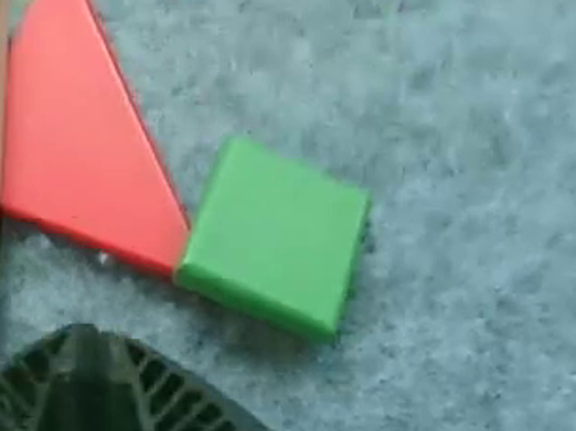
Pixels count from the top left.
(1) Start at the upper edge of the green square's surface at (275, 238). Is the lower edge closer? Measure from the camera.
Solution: Yes
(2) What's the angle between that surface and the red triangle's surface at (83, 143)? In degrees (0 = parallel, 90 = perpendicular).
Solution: 14 degrees
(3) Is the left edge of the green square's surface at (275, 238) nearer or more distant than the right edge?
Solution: Nearer
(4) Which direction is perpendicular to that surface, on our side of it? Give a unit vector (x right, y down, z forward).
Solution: x=0.28, y=-0.41, z=-0.87
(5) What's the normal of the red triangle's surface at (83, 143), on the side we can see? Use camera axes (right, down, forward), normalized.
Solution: x=0.05, y=-0.35, z=-0.93
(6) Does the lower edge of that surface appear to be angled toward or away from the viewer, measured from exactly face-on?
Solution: Toward
